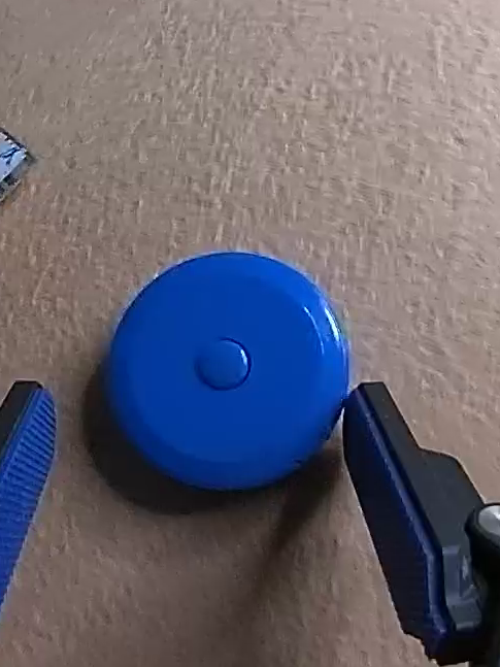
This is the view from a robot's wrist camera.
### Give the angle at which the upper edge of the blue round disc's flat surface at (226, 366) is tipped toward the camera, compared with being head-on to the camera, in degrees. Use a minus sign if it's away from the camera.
-5

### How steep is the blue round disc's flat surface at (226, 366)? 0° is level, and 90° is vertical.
6°

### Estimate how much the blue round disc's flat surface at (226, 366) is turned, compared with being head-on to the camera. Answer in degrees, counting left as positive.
7

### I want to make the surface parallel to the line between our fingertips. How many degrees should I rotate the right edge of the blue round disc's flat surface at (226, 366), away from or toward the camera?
turn it away from the camera by 10°

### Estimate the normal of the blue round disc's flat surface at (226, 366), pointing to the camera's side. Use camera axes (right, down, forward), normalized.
x=-0.08, y=-0.14, z=-0.99

